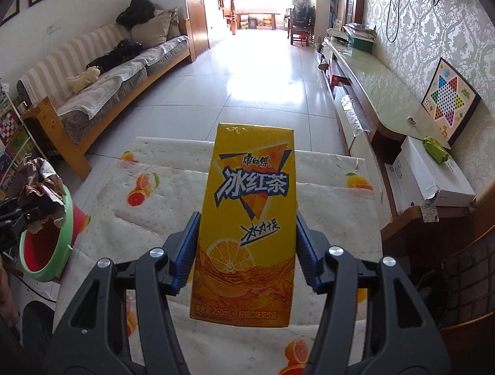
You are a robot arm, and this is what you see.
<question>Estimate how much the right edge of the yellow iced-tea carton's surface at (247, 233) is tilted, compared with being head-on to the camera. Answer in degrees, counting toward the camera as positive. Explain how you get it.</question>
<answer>Normal (right, down, forward): (0.00, -0.36, -0.93)
Result: 0</answer>
